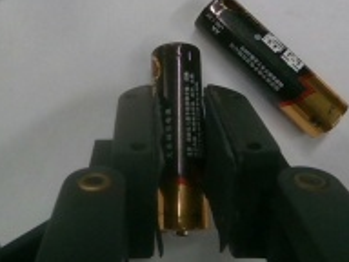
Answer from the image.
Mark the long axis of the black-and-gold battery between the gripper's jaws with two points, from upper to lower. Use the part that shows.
177,43 and 184,233

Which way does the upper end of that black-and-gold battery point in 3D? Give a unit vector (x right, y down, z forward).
(-0.03, -0.99, 0.15)

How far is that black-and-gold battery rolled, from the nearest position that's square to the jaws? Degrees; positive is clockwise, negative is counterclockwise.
-1

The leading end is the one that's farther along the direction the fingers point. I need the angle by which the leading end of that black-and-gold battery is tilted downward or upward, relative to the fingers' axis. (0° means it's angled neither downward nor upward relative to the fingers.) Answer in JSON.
{"direction": "up", "degrees": 58}

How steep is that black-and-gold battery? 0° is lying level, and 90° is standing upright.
3°.

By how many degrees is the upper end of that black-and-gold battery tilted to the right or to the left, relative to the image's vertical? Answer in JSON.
{"direction": "left", "degrees": 2}

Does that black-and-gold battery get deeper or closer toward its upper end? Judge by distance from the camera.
Deeper.

